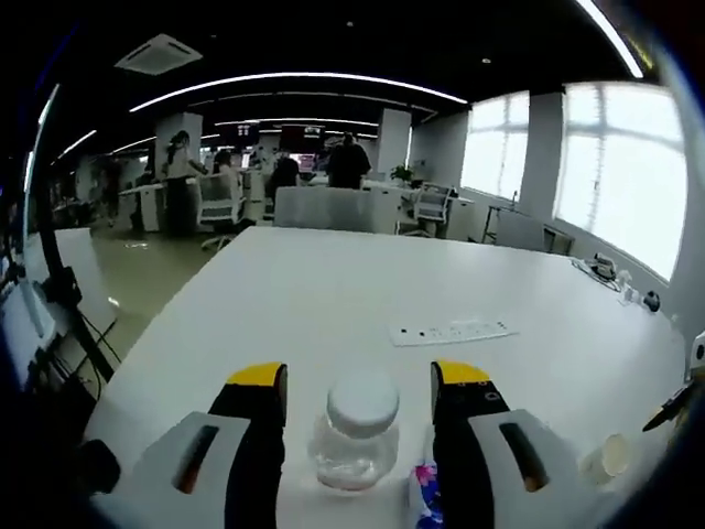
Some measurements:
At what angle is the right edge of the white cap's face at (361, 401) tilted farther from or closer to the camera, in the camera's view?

Farther from the camera by 7°.

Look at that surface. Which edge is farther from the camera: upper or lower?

The upper edge.

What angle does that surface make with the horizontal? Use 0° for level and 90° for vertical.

6°.

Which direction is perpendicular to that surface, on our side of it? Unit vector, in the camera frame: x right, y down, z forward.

(0.08, -0.85, -0.51)

